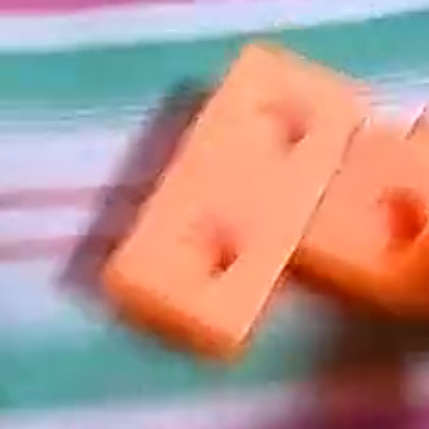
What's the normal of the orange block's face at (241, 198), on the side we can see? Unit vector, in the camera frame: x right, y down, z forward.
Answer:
(0.03, -0.32, -0.95)
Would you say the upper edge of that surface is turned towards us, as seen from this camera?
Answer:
Nope.
